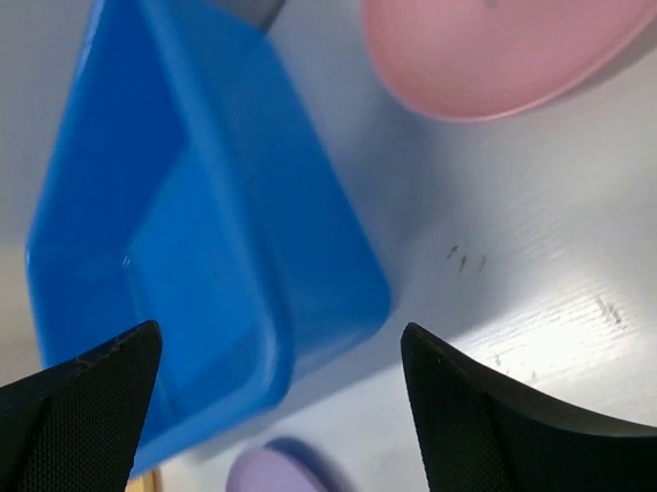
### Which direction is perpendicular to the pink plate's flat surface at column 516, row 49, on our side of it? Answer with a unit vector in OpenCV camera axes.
(-0.70, 0.01, -0.71)

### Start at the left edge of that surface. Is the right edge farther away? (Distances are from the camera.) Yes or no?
no

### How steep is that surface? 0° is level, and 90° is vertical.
0°

